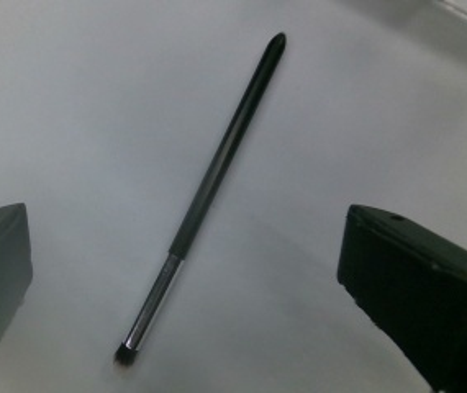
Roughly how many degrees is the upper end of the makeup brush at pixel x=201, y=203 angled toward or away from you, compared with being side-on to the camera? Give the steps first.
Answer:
Ends: upper x=283, y=33; lower x=121, y=365
Axis, lower to upper (right, down, forward): (0.42, -0.90, 0.12)
Result: 5 degrees away.
